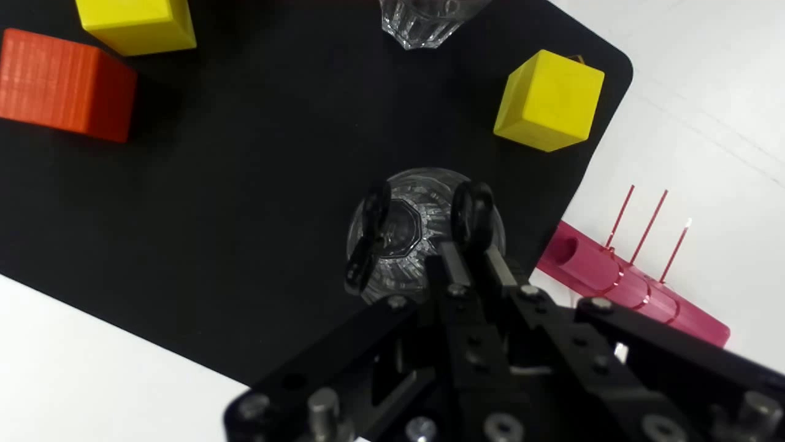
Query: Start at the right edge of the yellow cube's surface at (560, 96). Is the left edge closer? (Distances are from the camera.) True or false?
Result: True.
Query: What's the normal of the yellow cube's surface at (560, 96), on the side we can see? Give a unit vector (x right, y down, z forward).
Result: x=0.17, y=0.02, z=-0.99
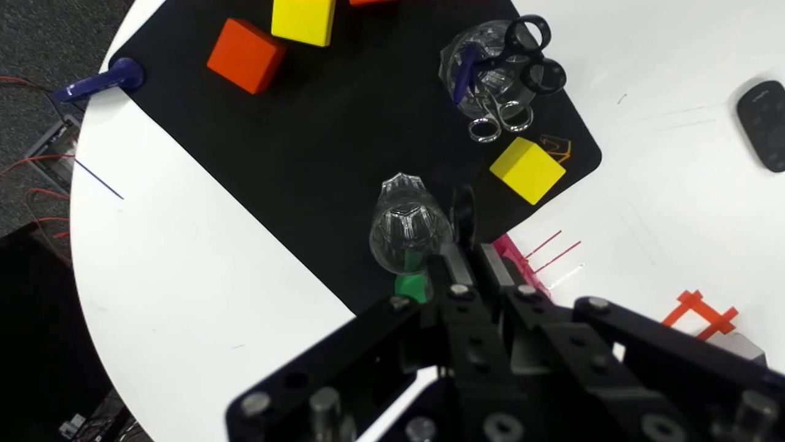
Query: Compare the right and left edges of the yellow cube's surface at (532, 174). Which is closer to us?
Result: The left edge.
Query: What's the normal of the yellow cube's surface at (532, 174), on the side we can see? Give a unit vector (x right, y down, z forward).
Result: x=0.07, y=0.36, z=-0.93
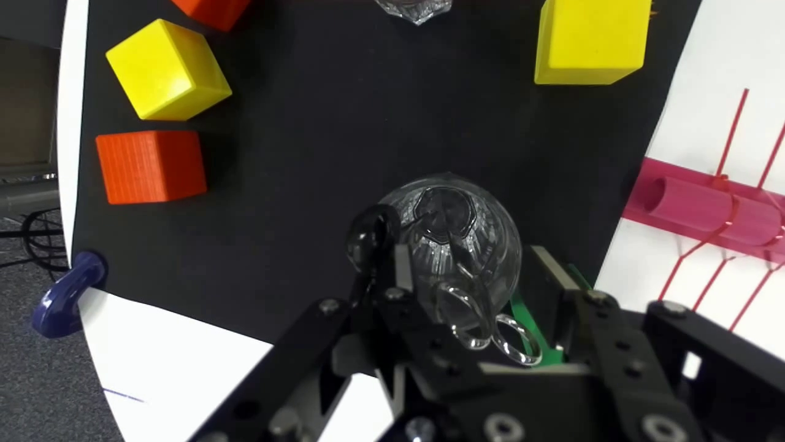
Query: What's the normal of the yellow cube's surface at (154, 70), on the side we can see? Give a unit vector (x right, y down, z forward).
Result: x=-0.15, y=0.20, z=-0.97
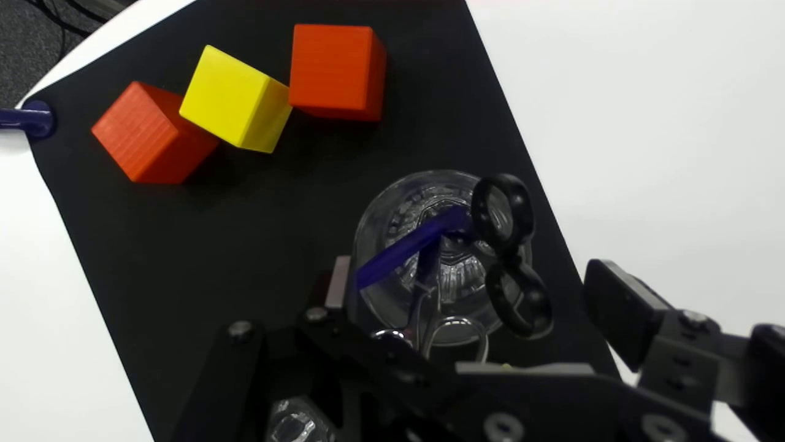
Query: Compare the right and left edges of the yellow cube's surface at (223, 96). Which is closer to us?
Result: The right edge.
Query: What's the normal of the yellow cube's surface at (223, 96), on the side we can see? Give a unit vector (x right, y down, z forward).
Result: x=-0.17, y=0.08, z=-0.98
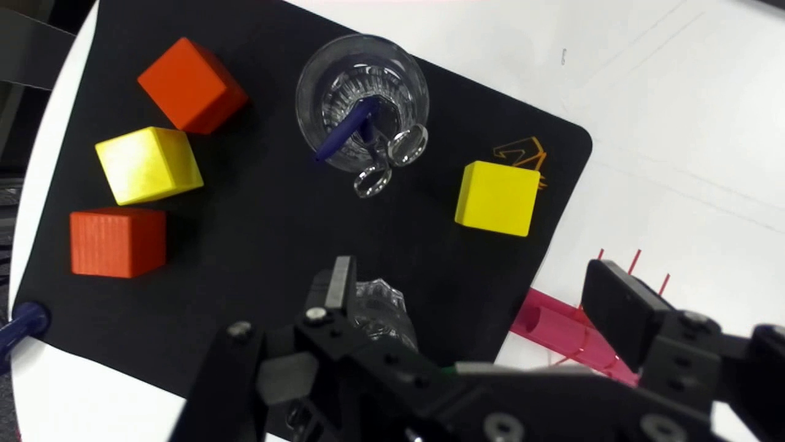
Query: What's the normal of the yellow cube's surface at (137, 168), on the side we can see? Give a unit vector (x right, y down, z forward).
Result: x=-0.02, y=0.14, z=-0.99
